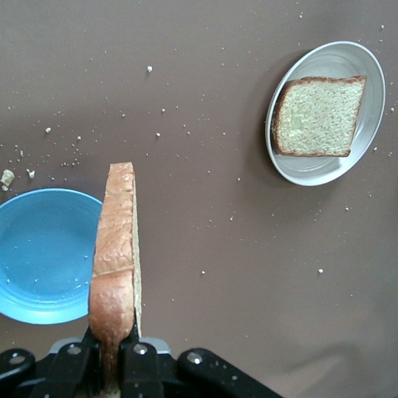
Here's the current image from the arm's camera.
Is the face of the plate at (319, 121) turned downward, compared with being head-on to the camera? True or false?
true
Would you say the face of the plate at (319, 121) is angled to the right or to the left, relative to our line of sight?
right
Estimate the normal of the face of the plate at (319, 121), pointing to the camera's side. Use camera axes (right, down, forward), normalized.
[0.45, 0.32, -0.84]
